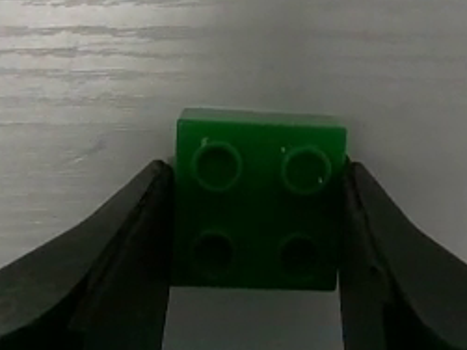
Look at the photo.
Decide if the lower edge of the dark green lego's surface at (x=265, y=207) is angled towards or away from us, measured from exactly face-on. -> Away.
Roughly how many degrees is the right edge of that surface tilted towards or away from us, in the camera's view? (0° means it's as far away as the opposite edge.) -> Away by 3°.
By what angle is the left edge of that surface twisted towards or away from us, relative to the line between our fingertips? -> Towards by 5°.
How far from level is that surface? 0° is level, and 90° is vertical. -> 3°.
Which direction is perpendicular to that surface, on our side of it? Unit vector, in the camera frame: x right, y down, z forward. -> (0.01, 0.24, -0.97)
